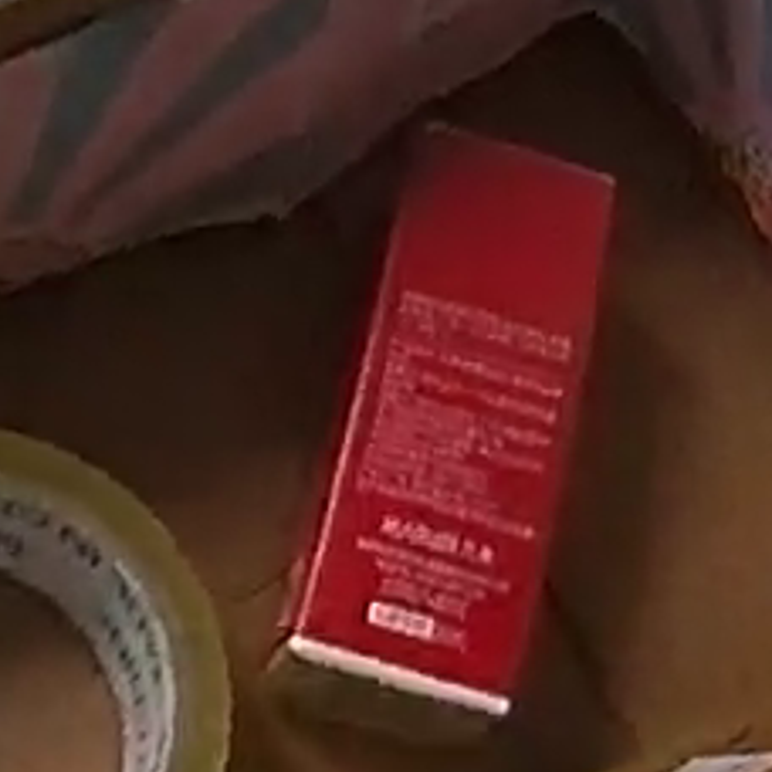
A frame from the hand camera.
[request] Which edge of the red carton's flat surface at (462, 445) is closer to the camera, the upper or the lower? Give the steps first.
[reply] Normal (right, down, forward): x=0.23, y=-0.33, z=-0.91
Result: the lower edge
